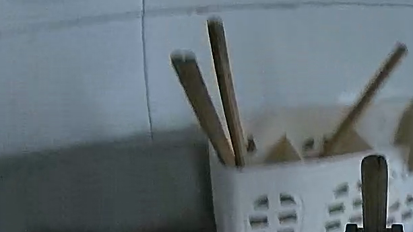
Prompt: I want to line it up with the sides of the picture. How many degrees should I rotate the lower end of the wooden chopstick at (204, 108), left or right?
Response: turn it 24° left

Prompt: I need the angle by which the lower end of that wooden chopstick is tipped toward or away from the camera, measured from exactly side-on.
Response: 46° away

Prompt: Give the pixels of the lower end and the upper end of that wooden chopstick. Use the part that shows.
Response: (231, 166) and (179, 50)

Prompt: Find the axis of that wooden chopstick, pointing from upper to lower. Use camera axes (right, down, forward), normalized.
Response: [0.30, 0.64, 0.71]

